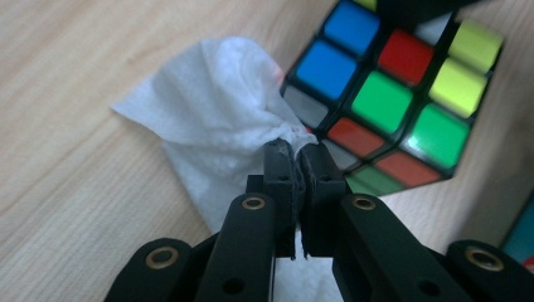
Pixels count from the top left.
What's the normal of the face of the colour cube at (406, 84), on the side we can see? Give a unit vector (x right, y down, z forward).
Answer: x=0.08, y=-0.22, z=-0.97
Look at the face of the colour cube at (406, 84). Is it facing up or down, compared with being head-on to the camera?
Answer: Up.
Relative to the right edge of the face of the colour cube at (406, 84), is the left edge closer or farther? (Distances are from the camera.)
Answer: Closer.
